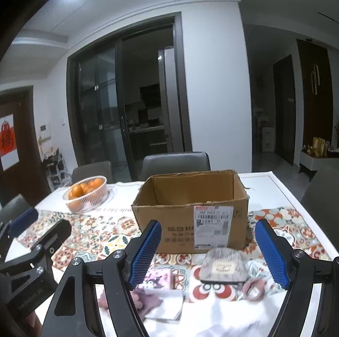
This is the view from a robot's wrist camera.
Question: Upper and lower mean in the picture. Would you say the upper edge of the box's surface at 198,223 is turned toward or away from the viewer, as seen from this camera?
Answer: toward the viewer

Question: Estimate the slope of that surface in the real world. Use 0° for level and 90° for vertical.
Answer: 89°

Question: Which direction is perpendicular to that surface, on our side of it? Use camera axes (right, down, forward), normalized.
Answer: (-0.19, 0.39, -0.90)

